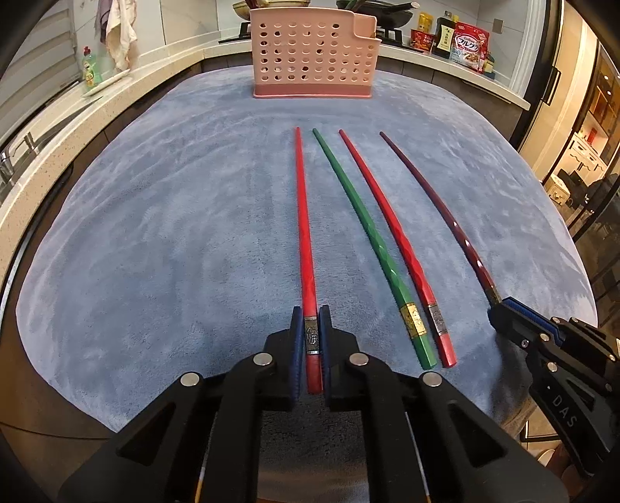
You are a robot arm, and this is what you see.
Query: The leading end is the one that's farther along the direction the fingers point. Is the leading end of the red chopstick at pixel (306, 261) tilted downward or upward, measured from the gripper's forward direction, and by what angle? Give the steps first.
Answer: Ends: upper (297, 127); lower (316, 394)
Axis, lower to upper (right, down, forward): [-0.07, -0.83, 0.55]
Fingers: [-0.01, -0.27, 0.96]
Result: 41 degrees up
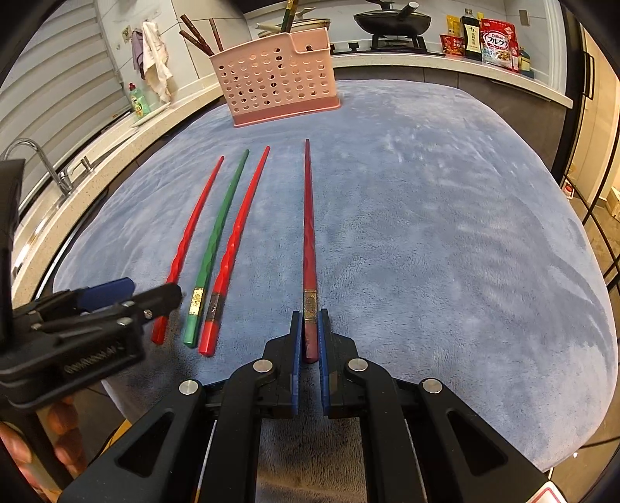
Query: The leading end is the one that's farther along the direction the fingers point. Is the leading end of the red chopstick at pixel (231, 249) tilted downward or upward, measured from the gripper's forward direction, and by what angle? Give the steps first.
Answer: Ends: upper (268, 146); lower (205, 355)
Axis, lower to upper (right, down, forward): [0.04, -0.77, 0.64]
Fingers: [0.00, -0.22, 0.98]
Result: 37 degrees up
